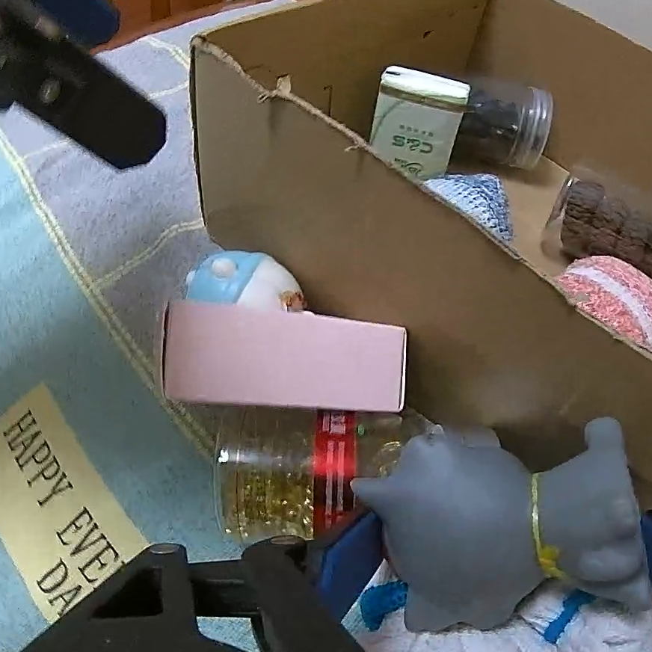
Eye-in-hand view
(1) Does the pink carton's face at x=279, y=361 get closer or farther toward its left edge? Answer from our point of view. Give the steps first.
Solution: Normal (right, down, forward): (0.36, -0.11, -0.93)
Result: Closer.
